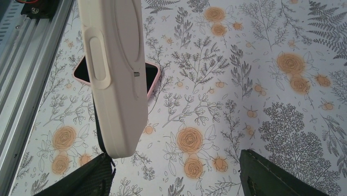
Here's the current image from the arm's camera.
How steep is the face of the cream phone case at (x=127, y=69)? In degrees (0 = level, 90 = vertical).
89 degrees
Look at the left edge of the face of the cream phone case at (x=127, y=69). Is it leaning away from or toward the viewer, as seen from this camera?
toward
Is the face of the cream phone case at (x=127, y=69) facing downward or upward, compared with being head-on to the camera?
up
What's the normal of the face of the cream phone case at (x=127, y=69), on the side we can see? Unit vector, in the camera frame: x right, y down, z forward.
[0.99, -0.08, -0.07]
